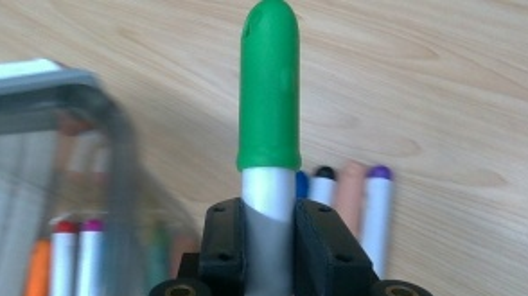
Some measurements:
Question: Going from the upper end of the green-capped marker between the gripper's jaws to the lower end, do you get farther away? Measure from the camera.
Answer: No.

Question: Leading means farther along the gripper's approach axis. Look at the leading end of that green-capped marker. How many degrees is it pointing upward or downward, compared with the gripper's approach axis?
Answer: 71 degrees up.

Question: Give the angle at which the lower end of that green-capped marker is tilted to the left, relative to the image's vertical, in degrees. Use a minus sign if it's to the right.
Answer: 2

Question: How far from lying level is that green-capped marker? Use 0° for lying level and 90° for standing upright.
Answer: 13 degrees.

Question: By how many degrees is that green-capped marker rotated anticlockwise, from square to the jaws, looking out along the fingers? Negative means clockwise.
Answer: -2

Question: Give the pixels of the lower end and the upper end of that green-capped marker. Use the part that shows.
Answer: (267, 170) and (274, 0)

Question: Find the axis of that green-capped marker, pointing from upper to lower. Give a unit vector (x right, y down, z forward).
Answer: [-0.03, 0.98, -0.18]

